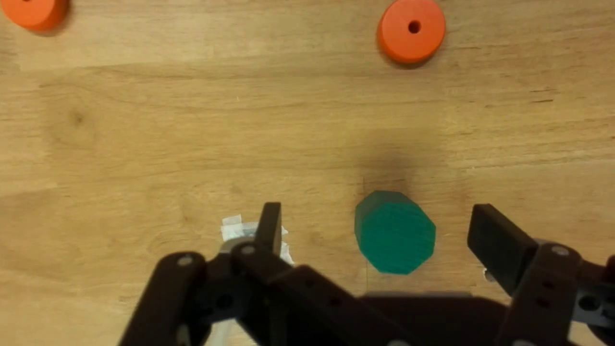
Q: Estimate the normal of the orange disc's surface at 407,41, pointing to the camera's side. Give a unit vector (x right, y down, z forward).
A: [-0.05, 0.09, -0.99]
